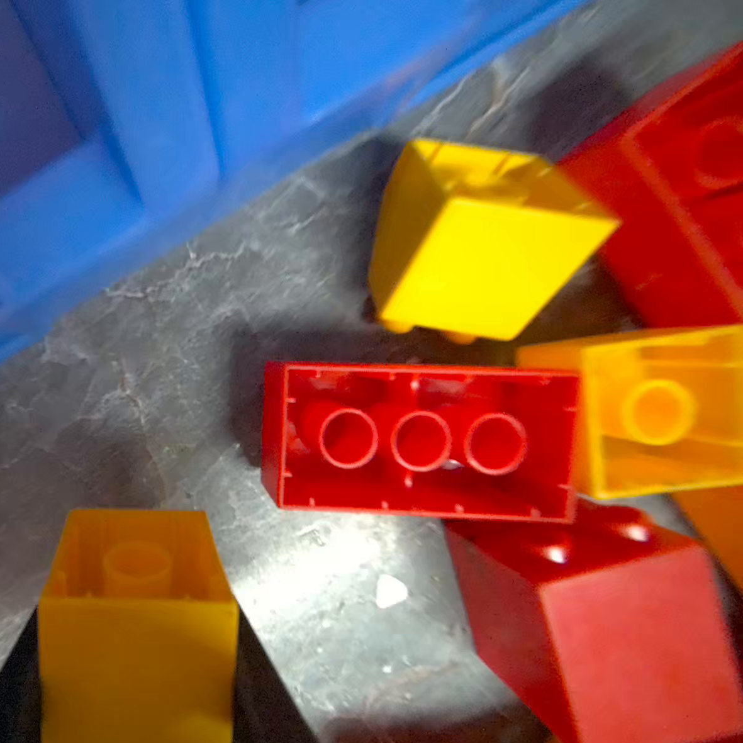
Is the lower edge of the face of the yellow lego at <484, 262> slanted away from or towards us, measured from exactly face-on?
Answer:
Away from us.
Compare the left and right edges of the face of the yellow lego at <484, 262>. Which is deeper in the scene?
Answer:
The right edge.
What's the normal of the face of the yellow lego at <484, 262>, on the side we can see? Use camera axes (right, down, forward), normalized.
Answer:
[0.20, 0.70, -0.68]
